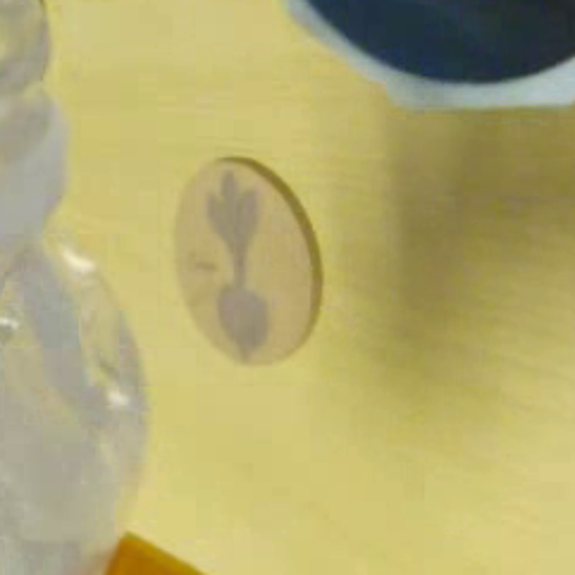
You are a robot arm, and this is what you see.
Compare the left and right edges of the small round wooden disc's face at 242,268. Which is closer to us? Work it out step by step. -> Normal (right, down, forward): x=-0.78, y=0.13, z=-0.62
Result: The right edge.
